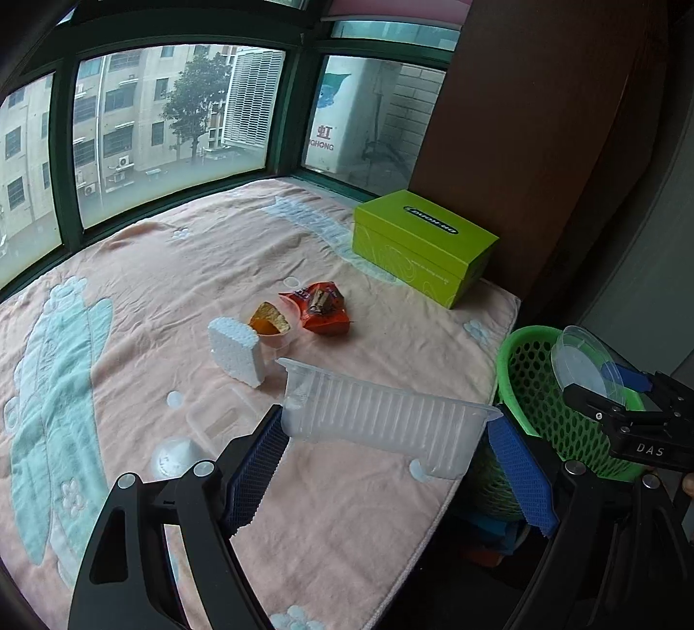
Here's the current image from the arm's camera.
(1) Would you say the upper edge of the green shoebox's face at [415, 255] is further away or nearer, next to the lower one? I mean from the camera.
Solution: nearer
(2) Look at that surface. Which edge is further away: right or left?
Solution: left
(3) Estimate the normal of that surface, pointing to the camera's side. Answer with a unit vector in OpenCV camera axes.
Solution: [-0.68, 0.49, -0.54]
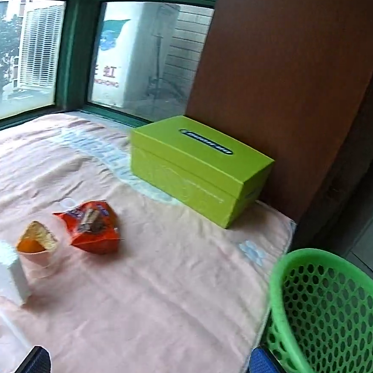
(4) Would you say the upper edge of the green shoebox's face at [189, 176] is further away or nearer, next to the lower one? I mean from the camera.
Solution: nearer
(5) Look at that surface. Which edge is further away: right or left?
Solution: left
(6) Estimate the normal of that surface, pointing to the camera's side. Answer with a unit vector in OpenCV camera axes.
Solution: [-0.58, 0.35, -0.74]
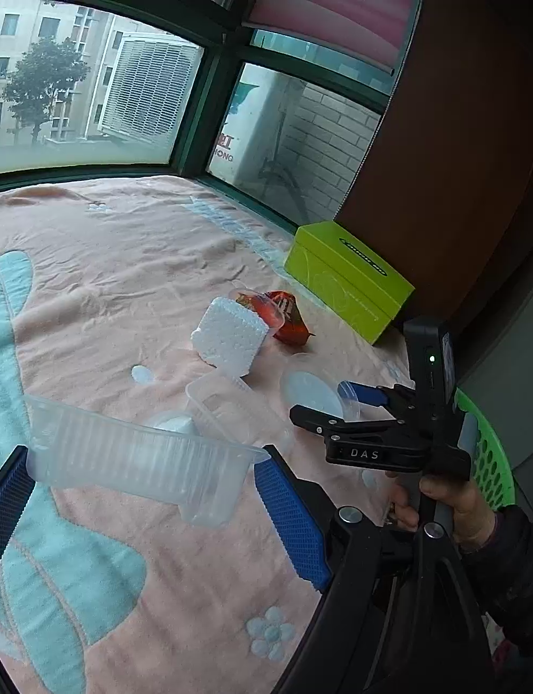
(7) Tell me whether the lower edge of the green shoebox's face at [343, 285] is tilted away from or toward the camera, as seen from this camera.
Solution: away
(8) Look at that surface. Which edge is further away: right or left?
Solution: left
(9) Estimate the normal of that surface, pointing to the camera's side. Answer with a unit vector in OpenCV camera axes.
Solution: [-0.58, 0.35, -0.73]
